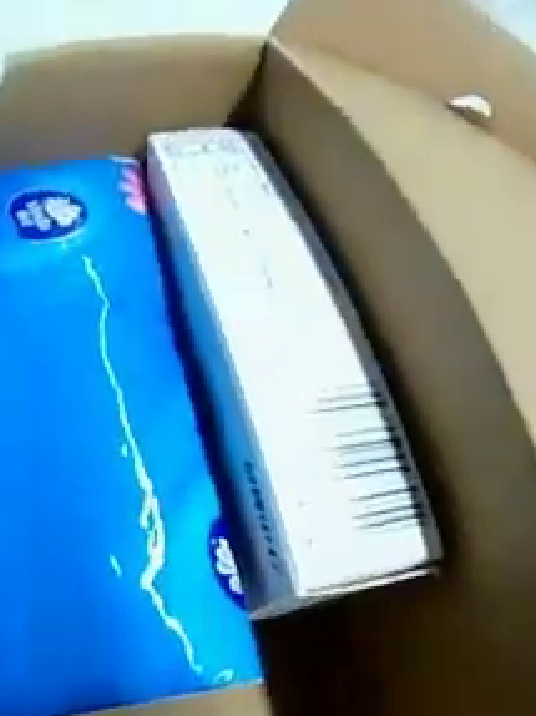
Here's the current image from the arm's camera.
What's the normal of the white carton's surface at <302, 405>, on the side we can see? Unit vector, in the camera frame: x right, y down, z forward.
x=0.16, y=-0.54, z=-0.83
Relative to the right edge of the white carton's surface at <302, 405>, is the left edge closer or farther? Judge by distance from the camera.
Closer
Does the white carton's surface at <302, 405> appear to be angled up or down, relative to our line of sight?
Up
